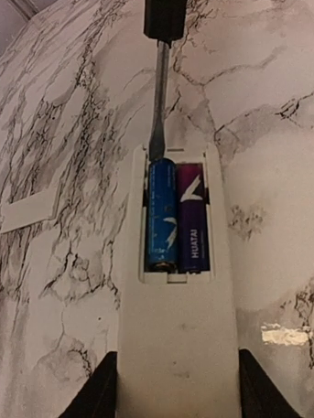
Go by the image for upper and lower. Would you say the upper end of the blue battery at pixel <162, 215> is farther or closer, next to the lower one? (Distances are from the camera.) Farther
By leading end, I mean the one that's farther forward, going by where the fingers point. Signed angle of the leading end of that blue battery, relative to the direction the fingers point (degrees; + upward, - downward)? 34
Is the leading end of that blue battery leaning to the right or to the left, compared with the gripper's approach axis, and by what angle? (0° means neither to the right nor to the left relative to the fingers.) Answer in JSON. {"direction": "left", "degrees": 2}
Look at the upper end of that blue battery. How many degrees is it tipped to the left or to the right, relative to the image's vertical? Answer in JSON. {"direction": "left", "degrees": 1}
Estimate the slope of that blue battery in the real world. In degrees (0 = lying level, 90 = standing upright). 1°
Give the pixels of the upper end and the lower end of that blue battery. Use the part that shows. <161, 158> and <163, 272>
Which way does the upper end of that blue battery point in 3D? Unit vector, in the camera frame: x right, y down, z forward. x=0.00, y=-0.86, z=0.52
